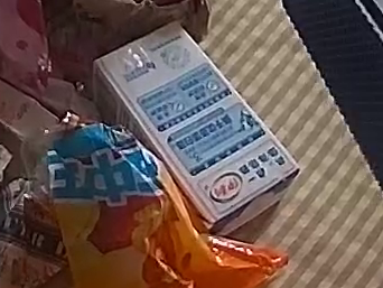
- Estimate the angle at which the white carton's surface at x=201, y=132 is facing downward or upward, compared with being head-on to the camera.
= up by 28 deg
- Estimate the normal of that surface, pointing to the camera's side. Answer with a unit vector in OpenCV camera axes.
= x=0.09, y=-0.46, z=-0.89
